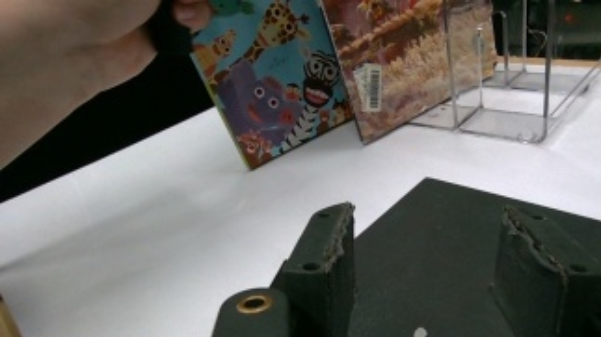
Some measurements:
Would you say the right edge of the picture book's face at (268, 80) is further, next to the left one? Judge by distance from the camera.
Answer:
yes
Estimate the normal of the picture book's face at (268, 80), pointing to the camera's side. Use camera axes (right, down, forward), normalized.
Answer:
[0.43, 0.18, -0.89]
